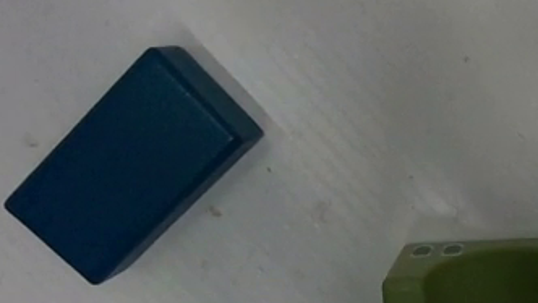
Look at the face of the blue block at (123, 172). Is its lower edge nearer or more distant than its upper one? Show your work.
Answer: Normal (right, down, forward): x=-0.37, y=0.17, z=-0.91
Result: more distant
